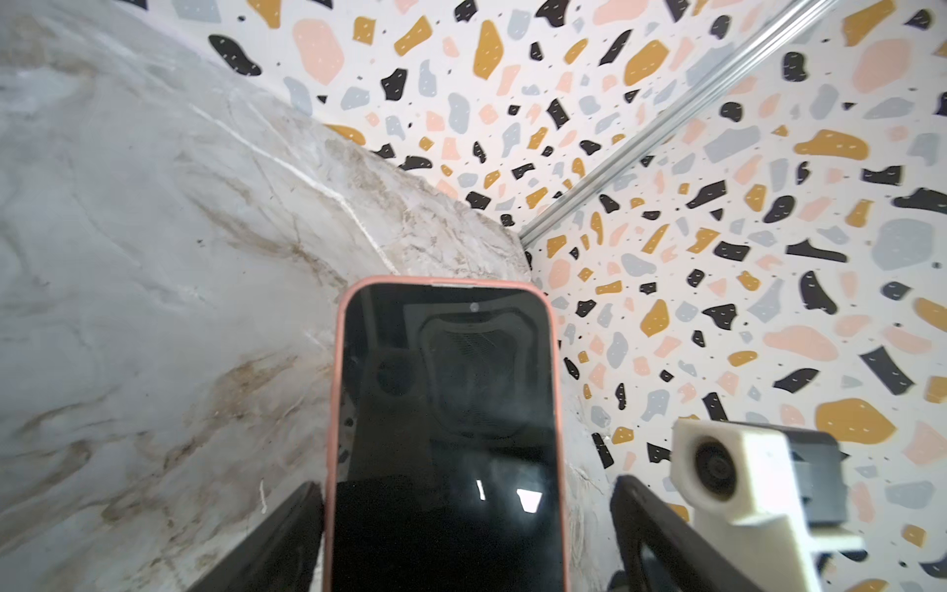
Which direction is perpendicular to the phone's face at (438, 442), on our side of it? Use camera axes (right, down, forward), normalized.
[0.21, -0.21, -0.95]
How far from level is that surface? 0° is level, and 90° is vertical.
41 degrees
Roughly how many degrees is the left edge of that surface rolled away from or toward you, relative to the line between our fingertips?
Toward by 10 degrees
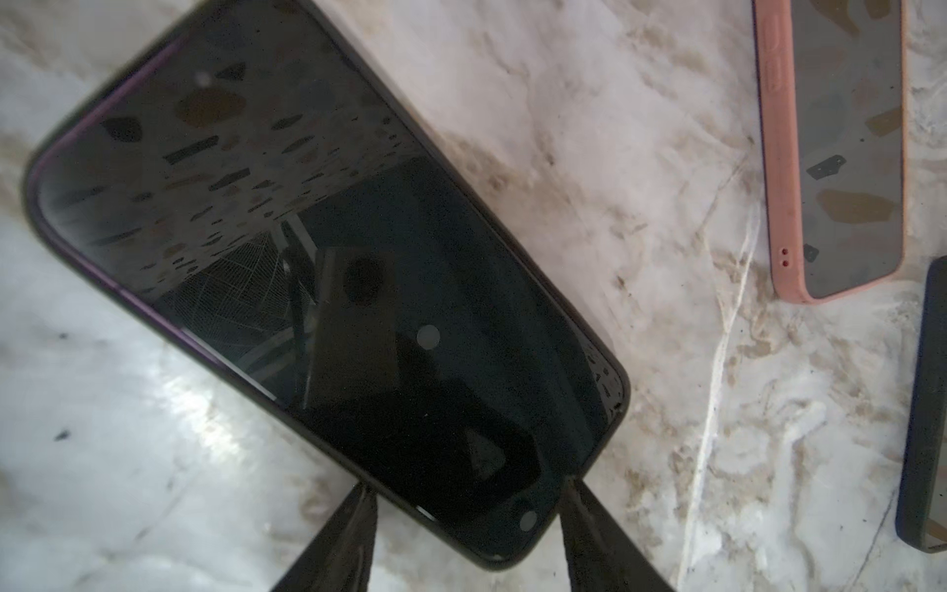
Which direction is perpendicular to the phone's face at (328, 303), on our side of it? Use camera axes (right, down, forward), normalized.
[0.29, 0.03, -0.96]
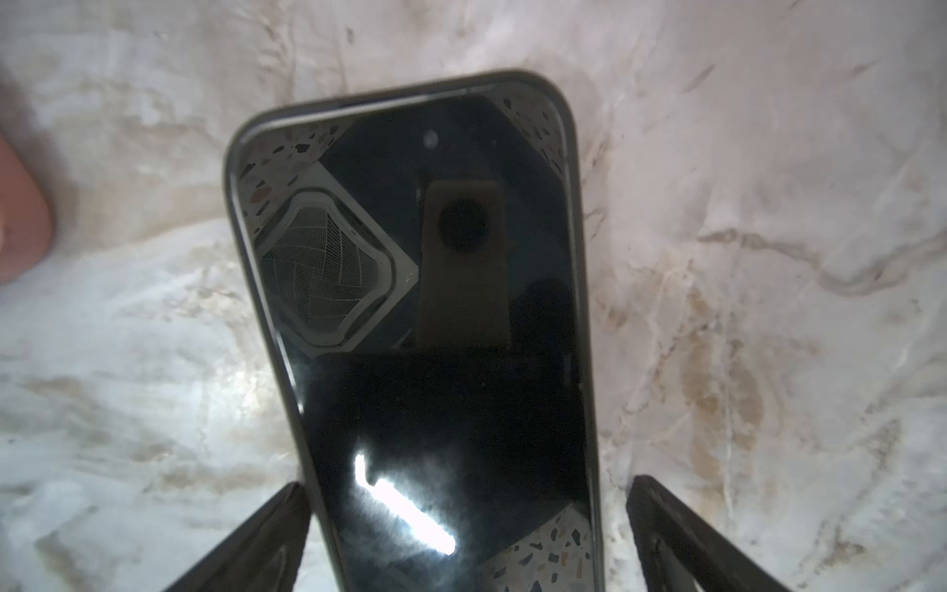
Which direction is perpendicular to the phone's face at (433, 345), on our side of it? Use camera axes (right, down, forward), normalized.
[0.04, 0.16, -0.99]
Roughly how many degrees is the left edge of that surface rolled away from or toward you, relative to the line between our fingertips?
0 degrees
